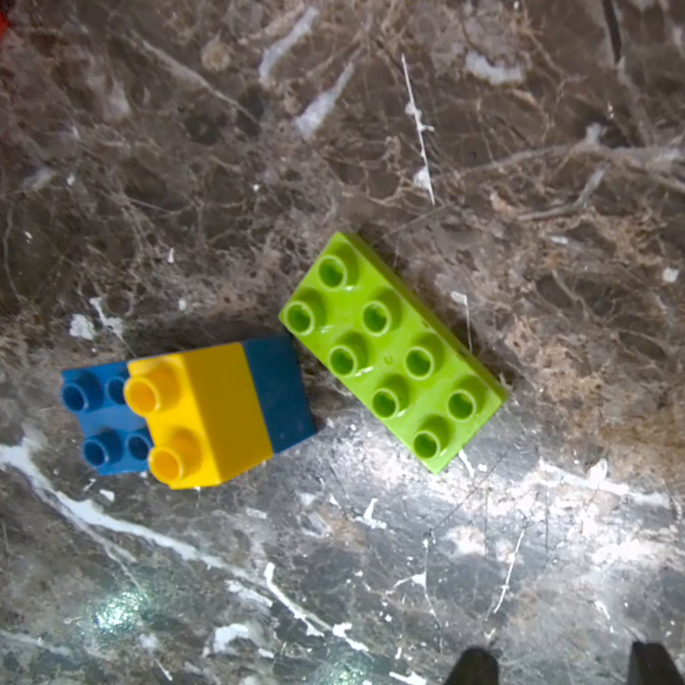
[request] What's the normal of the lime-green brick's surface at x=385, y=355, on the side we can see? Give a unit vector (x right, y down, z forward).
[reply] (-0.52, 0.13, -0.85)
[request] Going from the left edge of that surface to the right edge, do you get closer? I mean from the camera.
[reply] yes
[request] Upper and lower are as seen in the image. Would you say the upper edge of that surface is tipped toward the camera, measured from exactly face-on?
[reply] yes
